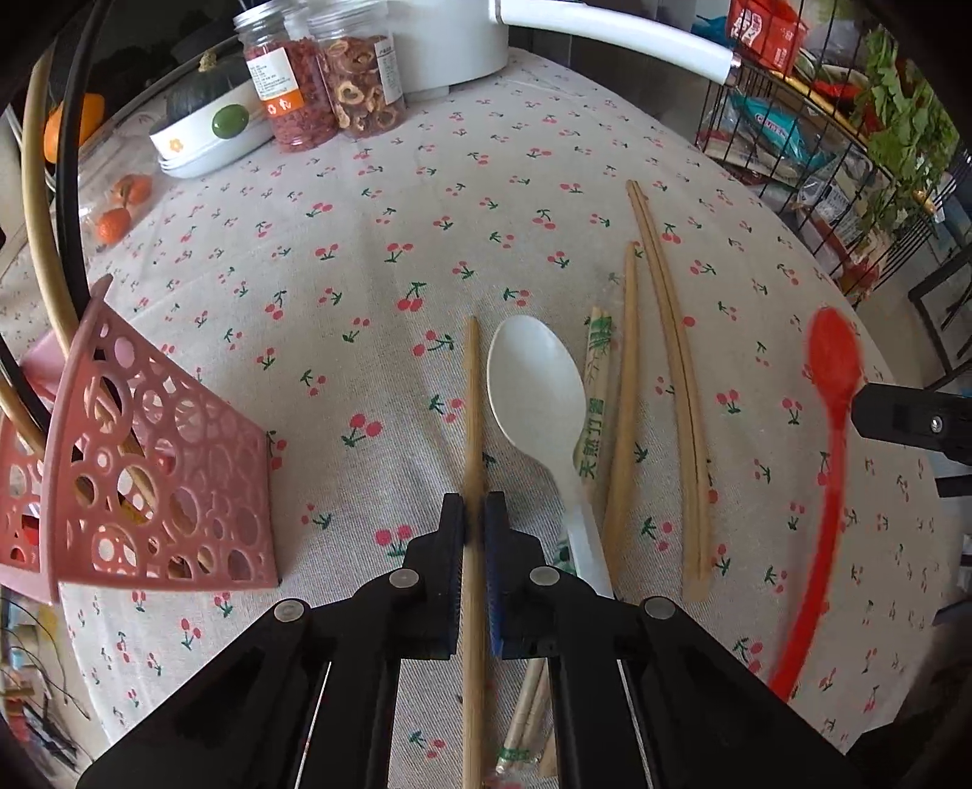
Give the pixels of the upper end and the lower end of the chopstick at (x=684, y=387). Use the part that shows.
(x=630, y=180) and (x=693, y=601)
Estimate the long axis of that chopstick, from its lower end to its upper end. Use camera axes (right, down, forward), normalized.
[0.08, -0.90, 0.42]
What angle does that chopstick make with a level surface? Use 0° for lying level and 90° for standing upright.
1 deg.
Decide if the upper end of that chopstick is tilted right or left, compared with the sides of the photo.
Left.
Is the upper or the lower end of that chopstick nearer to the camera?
The lower end.
